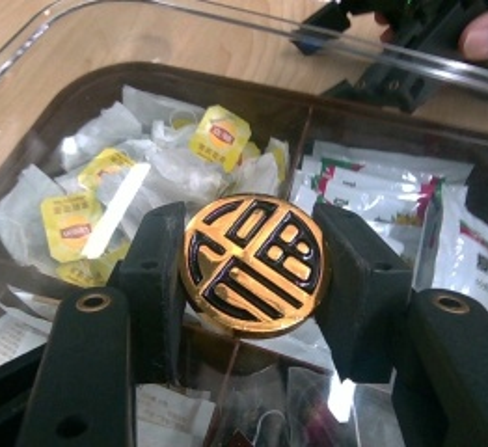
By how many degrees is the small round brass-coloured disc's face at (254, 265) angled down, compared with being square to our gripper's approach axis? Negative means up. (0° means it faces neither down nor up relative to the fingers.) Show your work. Normal (right, down, forward): (0.01, -0.46, -0.89)
Fingers: (-0.08, -0.30, 0.95)
Result: -45
